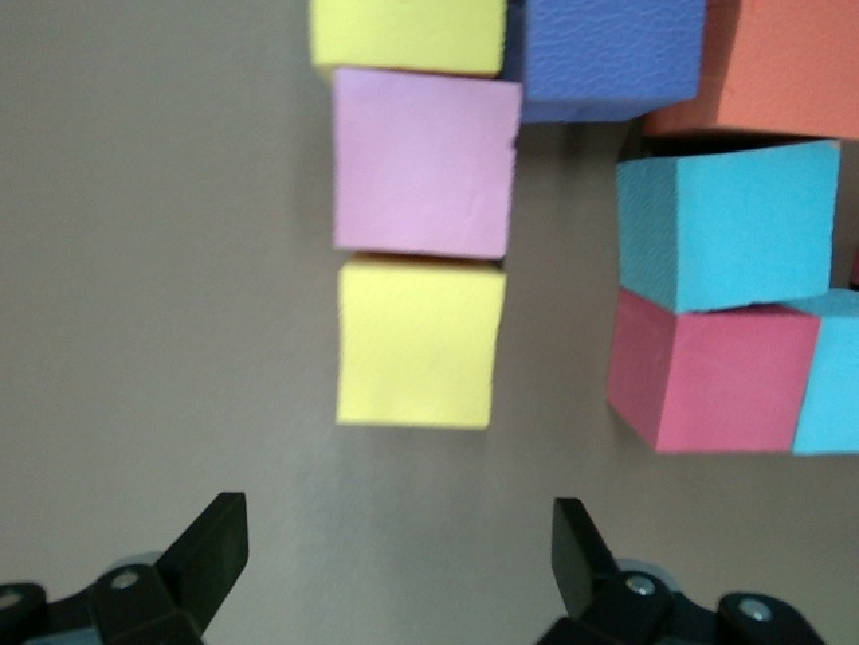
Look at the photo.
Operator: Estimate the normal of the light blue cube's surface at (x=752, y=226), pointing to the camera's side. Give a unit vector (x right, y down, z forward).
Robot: [0.04, 0.25, -0.97]
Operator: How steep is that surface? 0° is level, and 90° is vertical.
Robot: 1 deg
